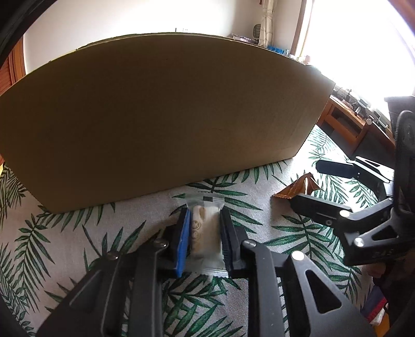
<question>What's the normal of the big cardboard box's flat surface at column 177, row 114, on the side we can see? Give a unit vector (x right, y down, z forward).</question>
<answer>(0.38, 0.76, -0.53)</answer>
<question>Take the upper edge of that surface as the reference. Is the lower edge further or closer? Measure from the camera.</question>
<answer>further</answer>
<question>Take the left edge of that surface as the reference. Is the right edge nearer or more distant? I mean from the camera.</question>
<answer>more distant</answer>
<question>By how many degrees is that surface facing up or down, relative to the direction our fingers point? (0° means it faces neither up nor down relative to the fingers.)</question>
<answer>41 deg down</answer>
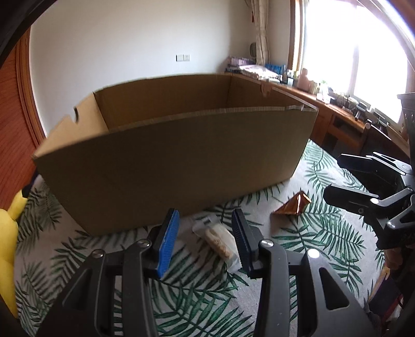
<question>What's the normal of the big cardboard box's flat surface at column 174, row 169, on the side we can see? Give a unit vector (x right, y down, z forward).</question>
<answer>(0.39, 0.64, -0.66)</answer>
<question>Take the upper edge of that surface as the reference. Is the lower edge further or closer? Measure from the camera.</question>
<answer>further</answer>
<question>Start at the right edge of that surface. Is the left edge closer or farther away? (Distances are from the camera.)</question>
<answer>closer</answer>
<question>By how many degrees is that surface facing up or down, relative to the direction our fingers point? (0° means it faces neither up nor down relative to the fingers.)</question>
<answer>30 deg down</answer>
